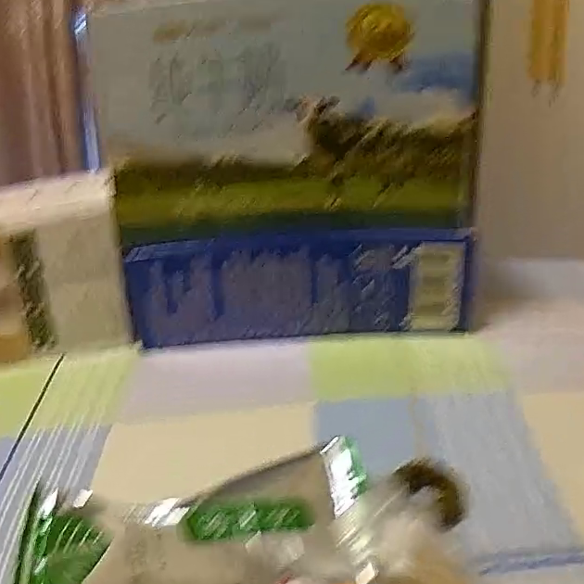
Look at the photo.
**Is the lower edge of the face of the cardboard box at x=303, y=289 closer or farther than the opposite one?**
Farther

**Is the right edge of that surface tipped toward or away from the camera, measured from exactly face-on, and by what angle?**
2 deg away from the camera

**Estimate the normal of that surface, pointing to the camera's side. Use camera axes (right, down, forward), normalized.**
[0.02, 0.35, -0.94]

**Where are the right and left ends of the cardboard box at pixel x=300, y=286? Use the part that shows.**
x=474, y=280 and x=127, y=305

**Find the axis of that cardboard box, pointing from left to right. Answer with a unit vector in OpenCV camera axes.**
[1.00, -0.07, 0.00]

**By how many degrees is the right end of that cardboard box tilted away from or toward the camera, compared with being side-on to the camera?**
1 deg away from the camera

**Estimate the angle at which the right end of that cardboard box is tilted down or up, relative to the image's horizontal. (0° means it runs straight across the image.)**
4 deg up

